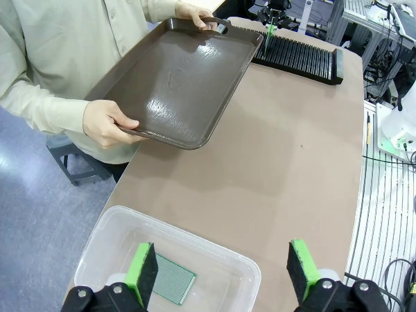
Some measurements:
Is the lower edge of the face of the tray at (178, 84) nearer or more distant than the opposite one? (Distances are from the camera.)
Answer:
nearer
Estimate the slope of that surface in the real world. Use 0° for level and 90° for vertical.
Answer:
3°
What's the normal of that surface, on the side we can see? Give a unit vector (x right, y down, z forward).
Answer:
(-0.06, -0.51, -0.86)
